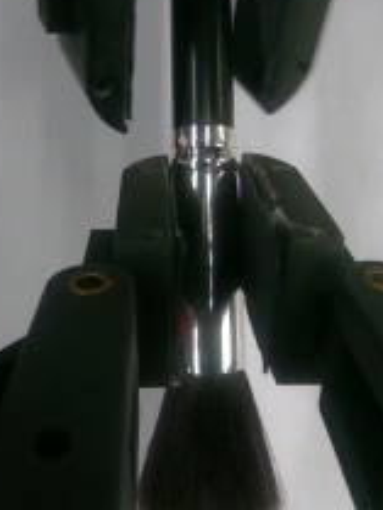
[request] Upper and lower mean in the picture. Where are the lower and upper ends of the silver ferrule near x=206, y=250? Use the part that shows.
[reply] x=206, y=379 and x=206, y=125
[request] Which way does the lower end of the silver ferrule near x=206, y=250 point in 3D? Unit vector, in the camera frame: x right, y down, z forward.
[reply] [0.00, 0.98, 0.17]
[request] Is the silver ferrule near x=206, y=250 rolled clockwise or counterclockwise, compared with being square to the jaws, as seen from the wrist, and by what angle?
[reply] 1° counterclockwise.
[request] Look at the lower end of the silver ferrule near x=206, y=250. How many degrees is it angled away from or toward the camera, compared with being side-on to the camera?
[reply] 10° away.
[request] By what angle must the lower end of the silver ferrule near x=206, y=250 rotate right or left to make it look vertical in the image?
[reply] 0°.
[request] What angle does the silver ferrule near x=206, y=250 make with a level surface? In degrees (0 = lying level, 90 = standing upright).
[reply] 5°.
